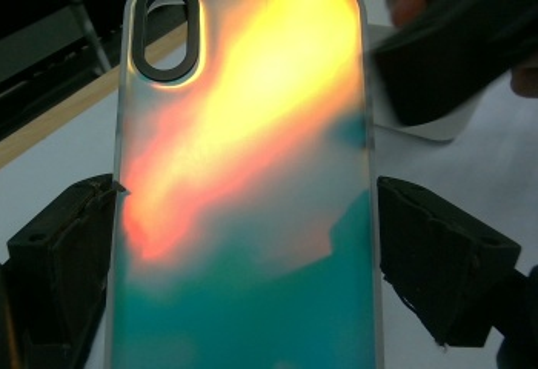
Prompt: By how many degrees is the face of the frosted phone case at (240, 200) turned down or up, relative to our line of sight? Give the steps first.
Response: Normal (right, down, forward): x=0.20, y=-0.14, z=-0.97
Result: 6 degrees up.

